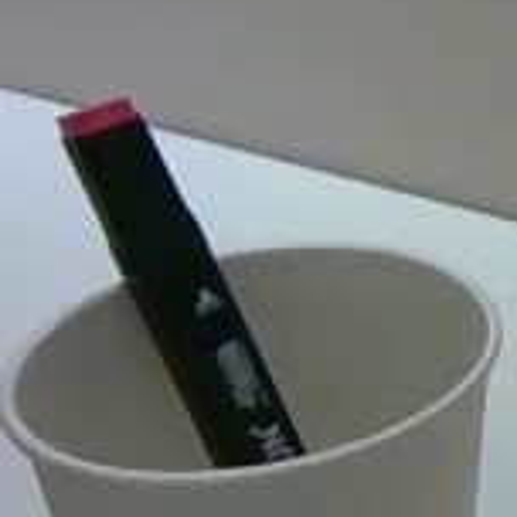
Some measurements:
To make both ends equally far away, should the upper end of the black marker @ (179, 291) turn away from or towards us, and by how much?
Turn it away from us by 3°.
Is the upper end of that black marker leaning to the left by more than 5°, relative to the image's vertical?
Yes.
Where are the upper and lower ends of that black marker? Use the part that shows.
(93, 107) and (263, 470)
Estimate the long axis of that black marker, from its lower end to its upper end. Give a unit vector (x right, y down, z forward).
(-0.39, -0.92, -0.05)
